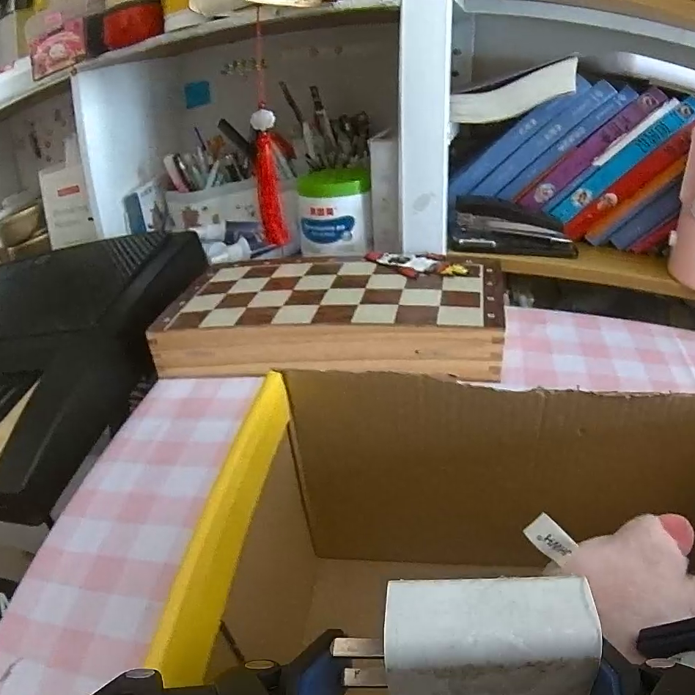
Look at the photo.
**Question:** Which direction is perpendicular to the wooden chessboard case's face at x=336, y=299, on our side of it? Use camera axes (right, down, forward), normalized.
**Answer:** x=-0.09, y=-0.86, z=-0.50

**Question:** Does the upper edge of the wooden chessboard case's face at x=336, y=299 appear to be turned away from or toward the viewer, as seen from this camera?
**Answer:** away from the viewer

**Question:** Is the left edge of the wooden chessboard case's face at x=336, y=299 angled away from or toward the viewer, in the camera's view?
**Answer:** away from the viewer

